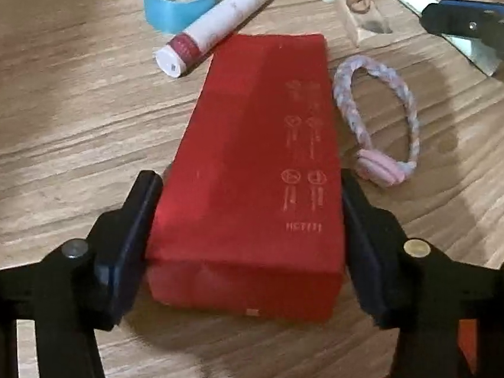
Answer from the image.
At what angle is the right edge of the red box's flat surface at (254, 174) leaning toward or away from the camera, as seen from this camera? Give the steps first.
Normal (right, down, forward): (-0.02, -0.64, -0.77)
Result: toward by 2°

